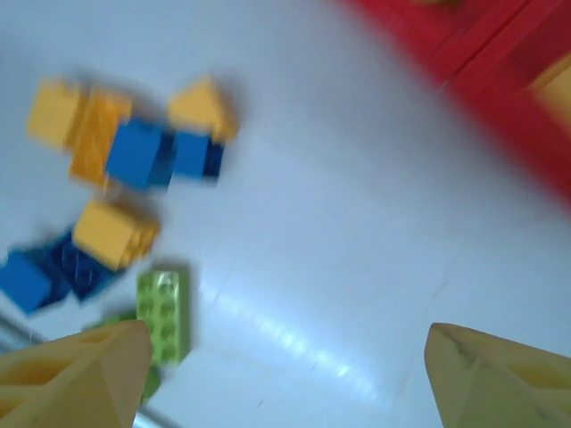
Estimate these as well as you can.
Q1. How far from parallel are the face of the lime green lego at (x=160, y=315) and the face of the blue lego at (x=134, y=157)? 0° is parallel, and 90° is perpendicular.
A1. 1°

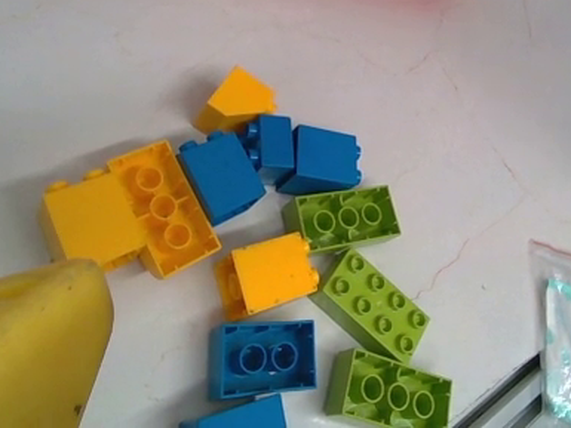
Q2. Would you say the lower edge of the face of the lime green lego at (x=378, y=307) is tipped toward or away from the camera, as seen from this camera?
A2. toward

